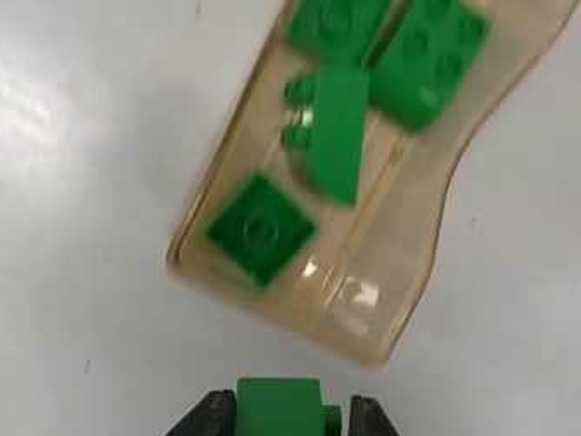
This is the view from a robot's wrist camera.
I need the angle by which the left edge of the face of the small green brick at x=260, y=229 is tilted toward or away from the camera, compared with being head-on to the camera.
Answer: 7° toward the camera
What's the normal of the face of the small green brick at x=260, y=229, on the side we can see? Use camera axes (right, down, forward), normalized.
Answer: x=0.16, y=0.05, z=-0.99
